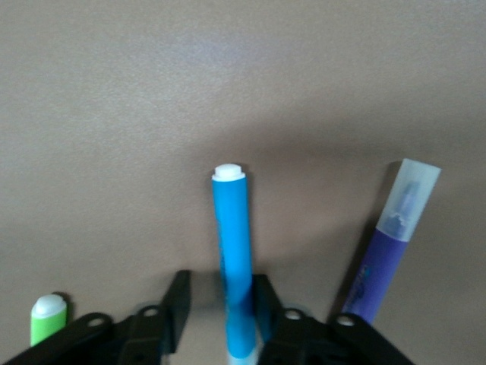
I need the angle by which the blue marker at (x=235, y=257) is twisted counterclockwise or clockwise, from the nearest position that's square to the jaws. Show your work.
Ends: lower (x=246, y=364); upper (x=226, y=163)
Axis, upper to lower (right, down, forward): x=0.08, y=0.97, z=0.22
Fingers: x=0.00, y=-0.11, z=0.99
Result: Counterclockwise by 4°
